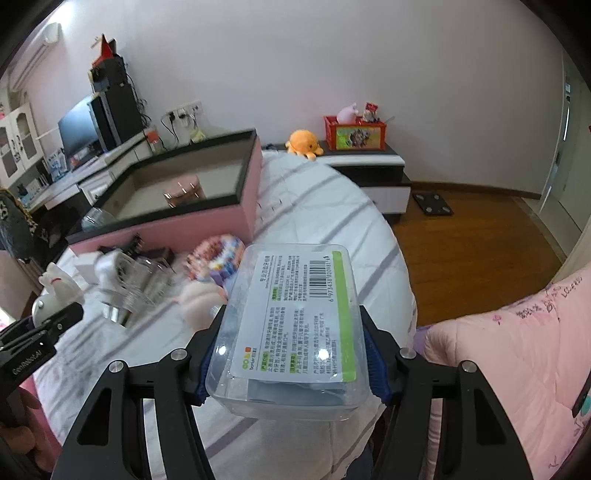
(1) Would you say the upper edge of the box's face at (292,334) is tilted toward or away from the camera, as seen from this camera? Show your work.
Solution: Normal (right, down, forward): x=0.01, y=-0.80, z=-0.60
Result: away from the camera
